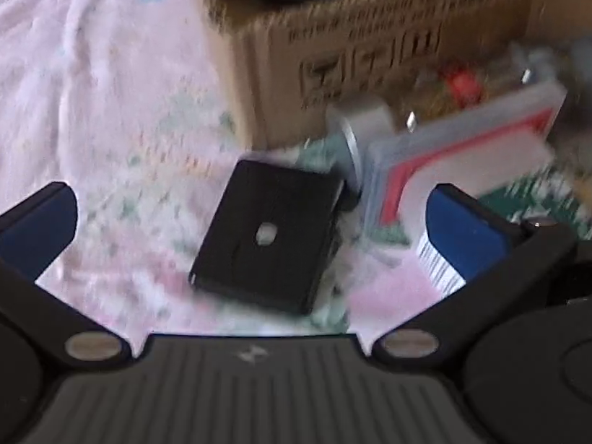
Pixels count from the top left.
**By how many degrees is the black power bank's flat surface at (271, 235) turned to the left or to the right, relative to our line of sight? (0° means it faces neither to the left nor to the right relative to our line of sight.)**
6° left

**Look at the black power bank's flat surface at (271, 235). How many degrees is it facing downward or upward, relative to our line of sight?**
28° up

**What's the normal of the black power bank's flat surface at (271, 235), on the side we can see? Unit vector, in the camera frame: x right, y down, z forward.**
(-0.06, -0.49, -0.87)

